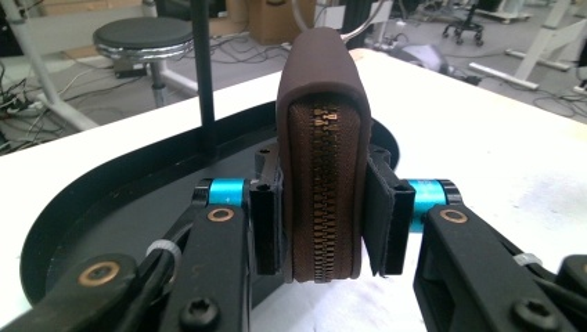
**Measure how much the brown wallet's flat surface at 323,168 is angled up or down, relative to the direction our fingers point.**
down by 3°

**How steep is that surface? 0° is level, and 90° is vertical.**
72°

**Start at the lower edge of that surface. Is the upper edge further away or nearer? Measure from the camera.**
nearer

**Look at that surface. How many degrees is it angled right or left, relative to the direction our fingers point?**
left by 3°

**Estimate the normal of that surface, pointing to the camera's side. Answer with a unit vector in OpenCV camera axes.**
[-0.05, 0.36, -0.93]

